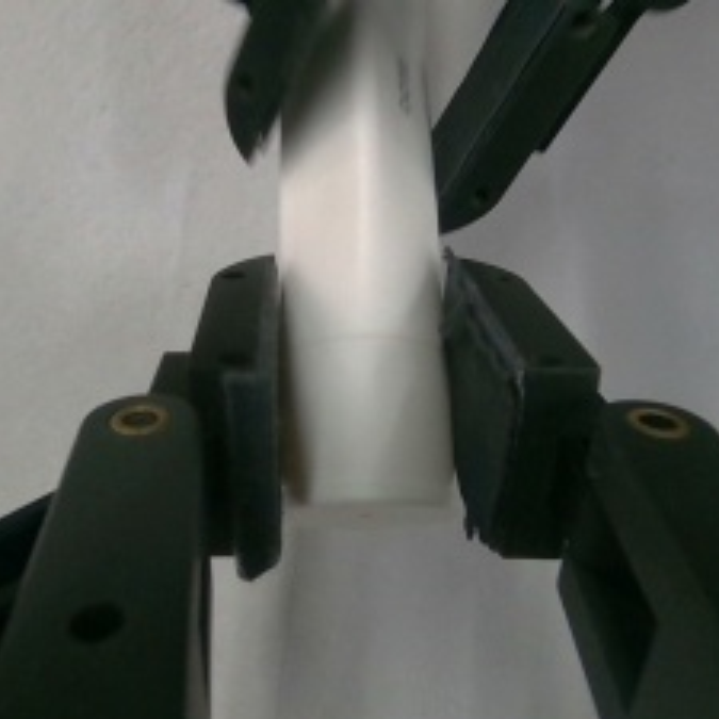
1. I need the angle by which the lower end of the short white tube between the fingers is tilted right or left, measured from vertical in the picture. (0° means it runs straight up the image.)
4° right
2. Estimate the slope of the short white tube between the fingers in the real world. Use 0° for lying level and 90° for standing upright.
6°
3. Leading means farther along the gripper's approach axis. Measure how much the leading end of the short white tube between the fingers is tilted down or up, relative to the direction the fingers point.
51° up
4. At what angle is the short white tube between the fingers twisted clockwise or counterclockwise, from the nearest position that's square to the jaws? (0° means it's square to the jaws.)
3° counterclockwise
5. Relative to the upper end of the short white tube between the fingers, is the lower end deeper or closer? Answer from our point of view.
closer
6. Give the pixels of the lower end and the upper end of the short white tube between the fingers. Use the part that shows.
(x=377, y=519) and (x=342, y=1)
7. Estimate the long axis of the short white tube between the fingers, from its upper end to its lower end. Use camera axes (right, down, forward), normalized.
x=0.06, y=0.92, z=-0.39
